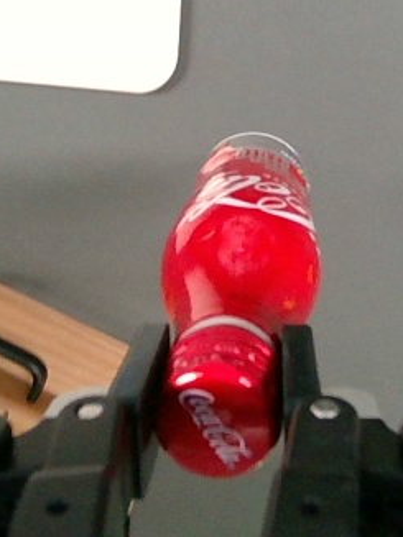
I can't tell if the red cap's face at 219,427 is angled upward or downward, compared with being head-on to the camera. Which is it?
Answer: down
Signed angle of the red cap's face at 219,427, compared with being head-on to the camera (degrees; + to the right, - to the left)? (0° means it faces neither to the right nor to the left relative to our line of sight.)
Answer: -2
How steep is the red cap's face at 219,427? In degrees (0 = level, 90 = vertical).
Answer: 6 degrees
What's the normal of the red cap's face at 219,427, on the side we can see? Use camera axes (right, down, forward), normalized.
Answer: x=-0.06, y=0.47, z=-0.88
